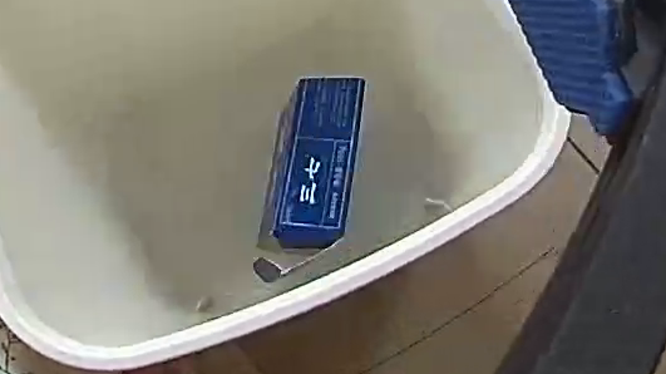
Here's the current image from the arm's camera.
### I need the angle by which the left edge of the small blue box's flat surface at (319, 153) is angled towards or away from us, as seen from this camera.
7 degrees towards us

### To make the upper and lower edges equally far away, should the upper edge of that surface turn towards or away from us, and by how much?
turn it 16 degrees towards us

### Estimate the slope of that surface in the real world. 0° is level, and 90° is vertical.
11 degrees

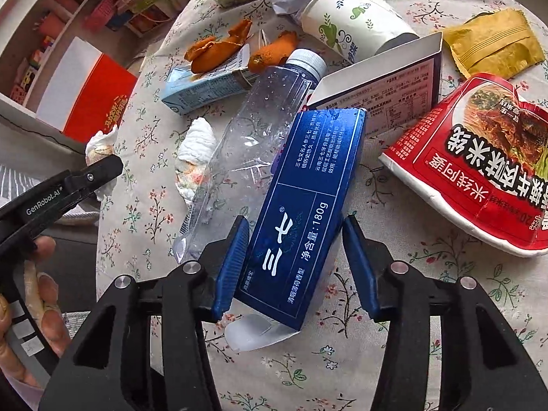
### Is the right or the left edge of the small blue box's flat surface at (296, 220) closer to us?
the right edge

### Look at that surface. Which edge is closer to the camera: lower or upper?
the lower edge

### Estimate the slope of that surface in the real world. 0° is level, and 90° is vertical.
6 degrees

